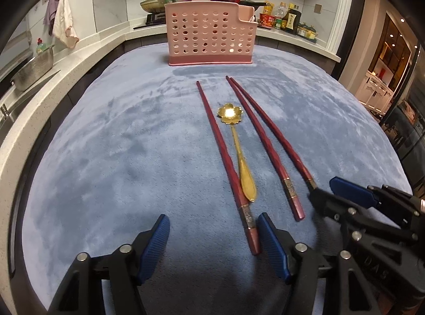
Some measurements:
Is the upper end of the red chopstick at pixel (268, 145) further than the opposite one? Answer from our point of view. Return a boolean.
True
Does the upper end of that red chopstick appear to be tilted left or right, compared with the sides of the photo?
Left.
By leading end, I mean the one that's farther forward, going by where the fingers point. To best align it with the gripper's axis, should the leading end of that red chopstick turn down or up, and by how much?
Turn it down by 43°.
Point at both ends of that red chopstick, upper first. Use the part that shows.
(226, 76) and (301, 220)
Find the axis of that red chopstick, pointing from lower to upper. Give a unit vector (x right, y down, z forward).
x=-0.21, y=-0.79, z=0.58
